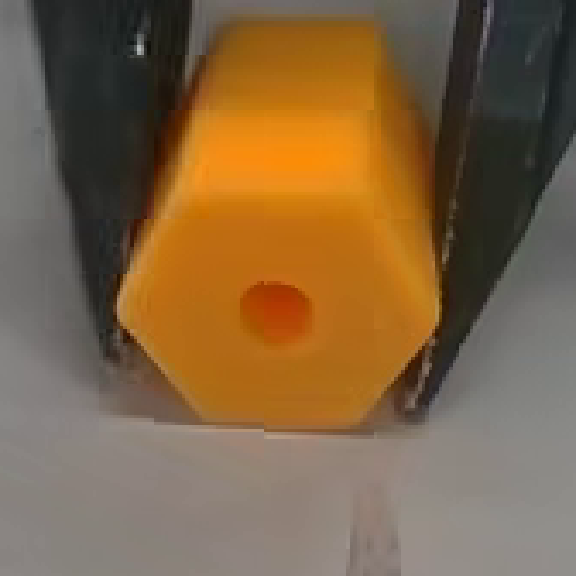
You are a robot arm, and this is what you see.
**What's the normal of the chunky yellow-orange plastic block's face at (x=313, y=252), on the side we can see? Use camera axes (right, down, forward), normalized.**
(-0.11, 0.61, -0.78)

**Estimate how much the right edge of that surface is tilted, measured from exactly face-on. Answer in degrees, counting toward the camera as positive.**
7

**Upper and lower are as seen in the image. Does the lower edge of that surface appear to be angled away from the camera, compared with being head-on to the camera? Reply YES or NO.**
YES

